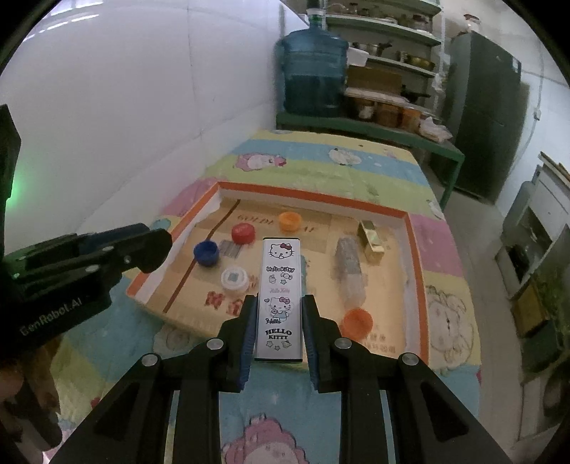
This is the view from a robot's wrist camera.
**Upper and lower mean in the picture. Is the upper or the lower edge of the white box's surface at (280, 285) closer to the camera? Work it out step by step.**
Normal (right, down, forward): x=0.02, y=-0.63, z=-0.77
Result: The lower edge

